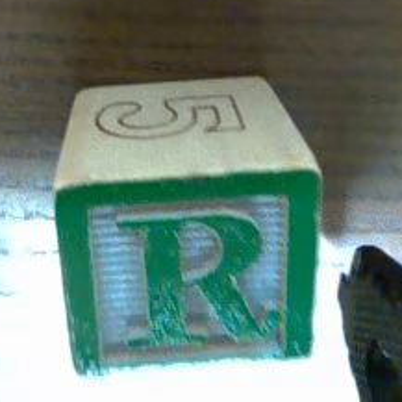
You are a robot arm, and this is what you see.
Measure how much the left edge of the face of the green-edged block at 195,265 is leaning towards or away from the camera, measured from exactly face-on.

5 deg towards.

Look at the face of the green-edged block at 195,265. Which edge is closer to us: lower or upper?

Upper.

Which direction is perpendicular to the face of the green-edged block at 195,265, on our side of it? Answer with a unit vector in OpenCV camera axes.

x=0.08, y=0.47, z=-0.88

